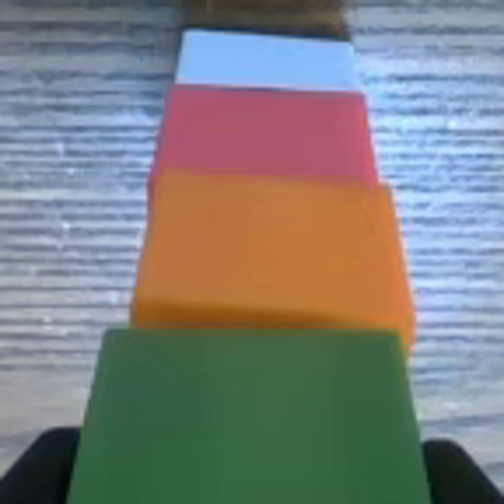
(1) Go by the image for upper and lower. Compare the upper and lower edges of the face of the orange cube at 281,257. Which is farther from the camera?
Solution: upper
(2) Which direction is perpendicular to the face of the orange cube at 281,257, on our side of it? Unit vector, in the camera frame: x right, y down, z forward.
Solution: [0.05, -0.82, -0.57]
